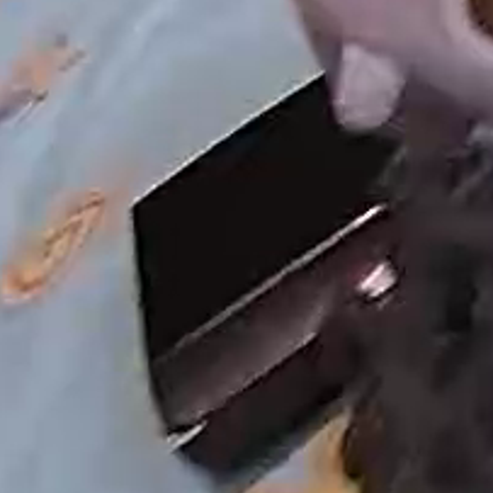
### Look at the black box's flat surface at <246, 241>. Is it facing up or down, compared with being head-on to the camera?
up

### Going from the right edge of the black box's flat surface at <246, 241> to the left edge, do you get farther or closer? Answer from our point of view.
farther

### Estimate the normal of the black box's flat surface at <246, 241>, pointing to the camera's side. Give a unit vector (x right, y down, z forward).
[-0.55, -0.69, -0.47]

